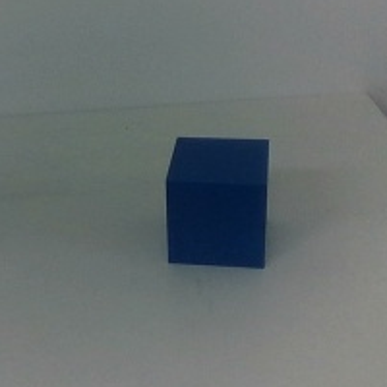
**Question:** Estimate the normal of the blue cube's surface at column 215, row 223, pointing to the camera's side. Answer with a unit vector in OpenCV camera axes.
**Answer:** x=-0.08, y=0.55, z=-0.83

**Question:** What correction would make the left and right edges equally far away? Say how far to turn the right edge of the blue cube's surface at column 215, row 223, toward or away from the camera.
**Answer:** turn it 4 deg away from the camera

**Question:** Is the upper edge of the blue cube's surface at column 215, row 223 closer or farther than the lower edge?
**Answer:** closer

